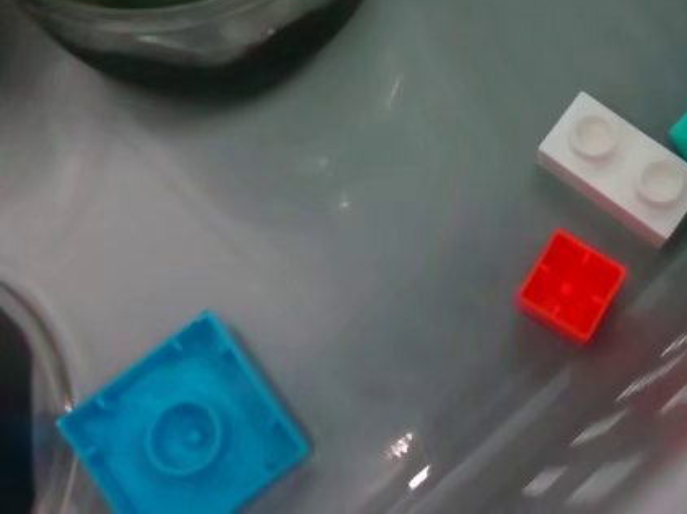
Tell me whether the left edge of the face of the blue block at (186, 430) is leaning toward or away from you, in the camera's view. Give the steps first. Normal (right, down, forward): [-0.12, -0.17, -0.98]
Result: away
